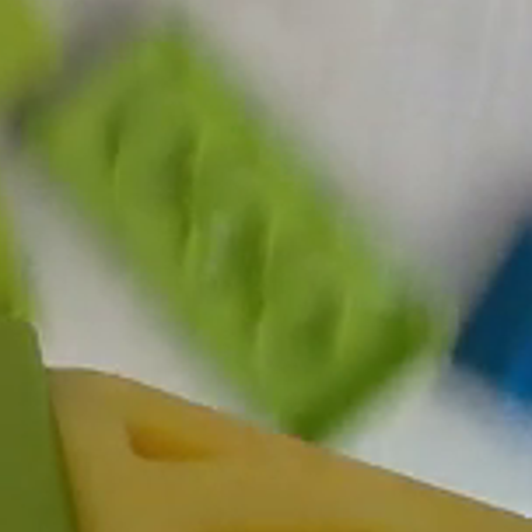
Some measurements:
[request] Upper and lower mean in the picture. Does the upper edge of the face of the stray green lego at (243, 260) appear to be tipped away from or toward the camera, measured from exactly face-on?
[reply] toward
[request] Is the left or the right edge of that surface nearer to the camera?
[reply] left
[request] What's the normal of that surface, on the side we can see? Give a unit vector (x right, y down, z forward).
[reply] [0.31, 0.19, -0.93]
